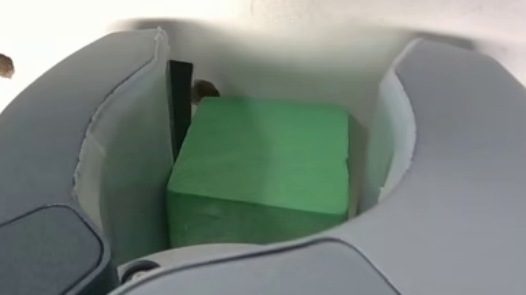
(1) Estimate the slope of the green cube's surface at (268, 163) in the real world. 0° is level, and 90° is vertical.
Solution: 87°.
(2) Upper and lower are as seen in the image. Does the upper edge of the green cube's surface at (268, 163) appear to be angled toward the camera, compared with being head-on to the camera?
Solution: Nope.
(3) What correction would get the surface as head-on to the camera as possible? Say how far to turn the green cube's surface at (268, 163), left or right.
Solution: Turn it 4° left.
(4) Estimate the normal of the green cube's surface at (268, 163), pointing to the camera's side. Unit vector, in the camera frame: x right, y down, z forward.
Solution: [0.04, -0.75, -0.66]
